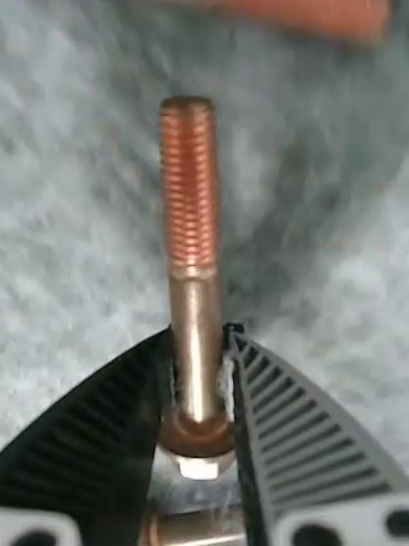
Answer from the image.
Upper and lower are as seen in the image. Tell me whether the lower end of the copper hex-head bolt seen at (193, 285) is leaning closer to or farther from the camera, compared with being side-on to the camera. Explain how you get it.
Ends: lower (200, 479); upper (187, 96)
Axis, upper to lower (right, down, forward): (0.03, 0.92, 0.39)
Result: farther
